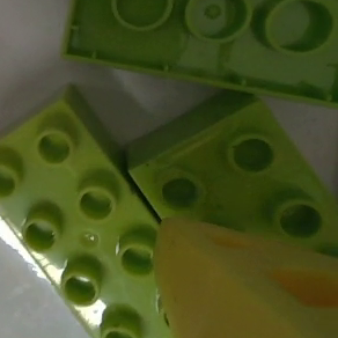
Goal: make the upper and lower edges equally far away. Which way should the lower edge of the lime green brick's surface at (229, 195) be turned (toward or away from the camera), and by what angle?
turn it 17 degrees toward the camera
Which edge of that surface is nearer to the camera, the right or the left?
the left edge
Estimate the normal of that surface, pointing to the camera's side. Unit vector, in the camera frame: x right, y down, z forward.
[0.10, 0.25, -0.96]
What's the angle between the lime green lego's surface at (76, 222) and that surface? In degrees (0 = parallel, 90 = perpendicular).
8 degrees
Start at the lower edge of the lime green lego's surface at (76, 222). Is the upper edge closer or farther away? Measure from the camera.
closer
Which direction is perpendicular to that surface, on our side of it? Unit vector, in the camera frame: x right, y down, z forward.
[0.07, 0.38, -0.92]
